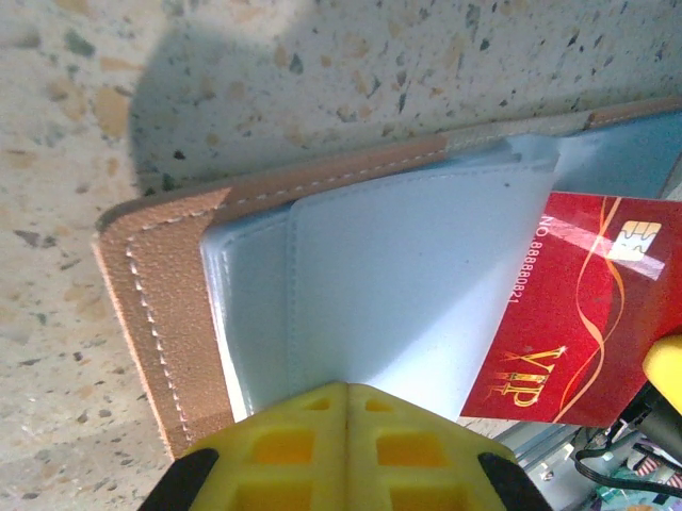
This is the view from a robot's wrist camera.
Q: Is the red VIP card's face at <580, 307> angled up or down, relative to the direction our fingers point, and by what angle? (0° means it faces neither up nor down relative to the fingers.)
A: 3 degrees down
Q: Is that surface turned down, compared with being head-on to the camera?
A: Yes
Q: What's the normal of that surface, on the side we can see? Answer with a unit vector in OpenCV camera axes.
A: [0.01, 0.50, -0.86]
